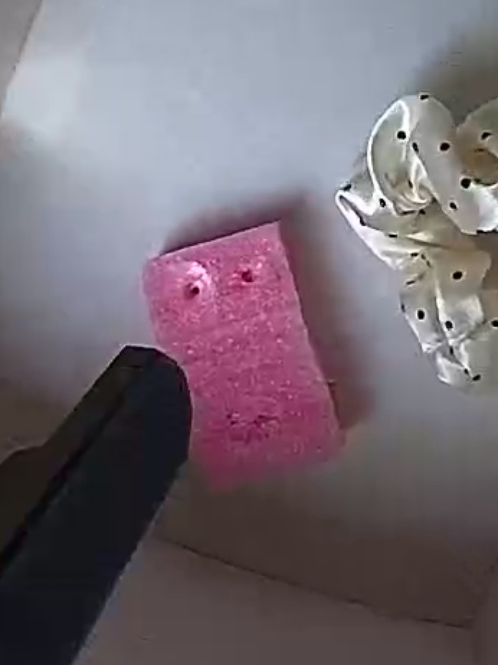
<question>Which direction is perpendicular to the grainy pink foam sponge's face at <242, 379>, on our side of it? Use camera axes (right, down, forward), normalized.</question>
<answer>[-0.08, 0.19, -0.98]</answer>
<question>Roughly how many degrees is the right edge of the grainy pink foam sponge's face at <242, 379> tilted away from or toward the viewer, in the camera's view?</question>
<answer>5 deg toward.</answer>
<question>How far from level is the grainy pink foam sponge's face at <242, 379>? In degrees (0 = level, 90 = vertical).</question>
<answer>2 deg.</answer>
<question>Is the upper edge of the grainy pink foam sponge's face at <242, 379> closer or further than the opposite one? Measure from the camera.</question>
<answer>Closer.</answer>
